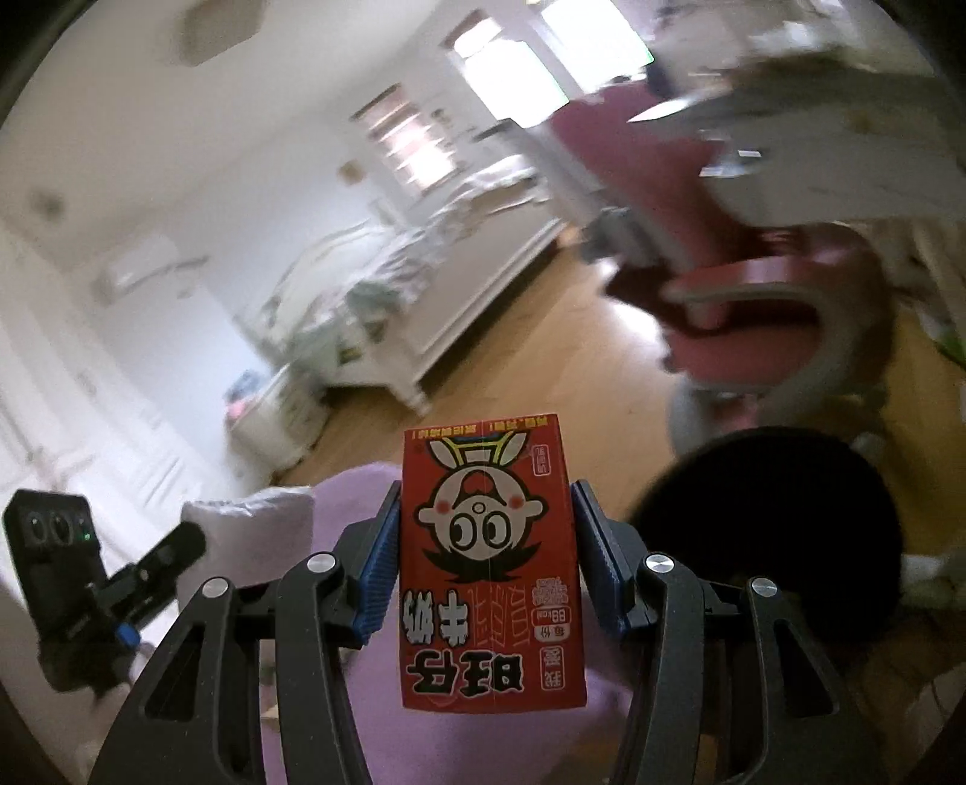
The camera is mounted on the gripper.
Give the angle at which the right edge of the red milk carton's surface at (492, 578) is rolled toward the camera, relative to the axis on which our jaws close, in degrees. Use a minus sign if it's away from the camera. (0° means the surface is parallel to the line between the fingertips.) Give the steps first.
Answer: Normal (right, down, forward): x=-0.17, y=-0.52, z=-0.83
Line between the fingertips: x=1.00, y=0.00, z=-0.01
Result: 10
